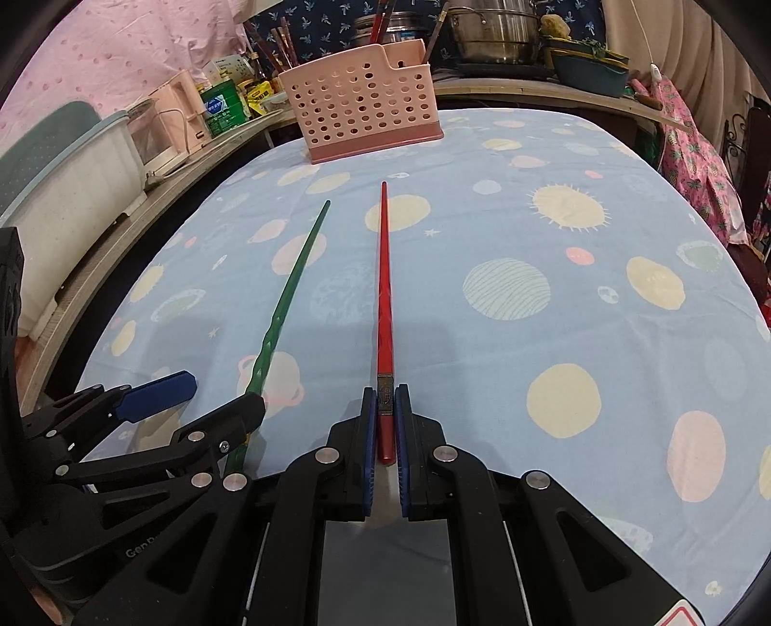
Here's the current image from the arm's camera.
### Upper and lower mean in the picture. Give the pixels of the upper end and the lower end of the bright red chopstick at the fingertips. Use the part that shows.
column 384, row 181 and column 386, row 464

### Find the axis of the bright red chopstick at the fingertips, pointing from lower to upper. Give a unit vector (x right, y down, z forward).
[-0.01, -0.74, 0.68]

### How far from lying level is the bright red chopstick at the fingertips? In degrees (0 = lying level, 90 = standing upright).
2°

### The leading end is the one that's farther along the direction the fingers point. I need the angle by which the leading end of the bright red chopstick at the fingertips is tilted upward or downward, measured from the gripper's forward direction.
upward by 35°

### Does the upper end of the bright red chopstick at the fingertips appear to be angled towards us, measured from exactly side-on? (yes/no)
no

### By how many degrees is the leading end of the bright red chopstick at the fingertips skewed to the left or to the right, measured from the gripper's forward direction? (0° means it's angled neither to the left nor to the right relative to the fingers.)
to the left by 1°

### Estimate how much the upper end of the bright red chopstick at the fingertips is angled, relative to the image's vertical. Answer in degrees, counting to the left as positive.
0

